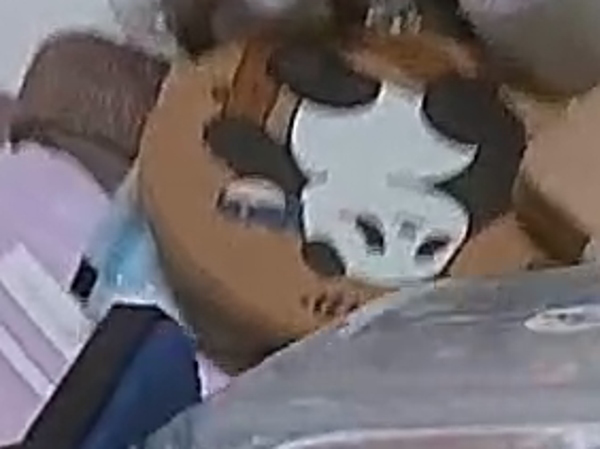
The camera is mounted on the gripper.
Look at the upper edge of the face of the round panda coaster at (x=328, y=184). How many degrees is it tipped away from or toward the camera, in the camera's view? away from the camera by 46 degrees
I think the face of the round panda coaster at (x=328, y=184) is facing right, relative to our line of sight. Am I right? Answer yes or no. yes
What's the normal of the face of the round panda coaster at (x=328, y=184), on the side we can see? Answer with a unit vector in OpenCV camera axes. [0.12, -0.69, -0.72]
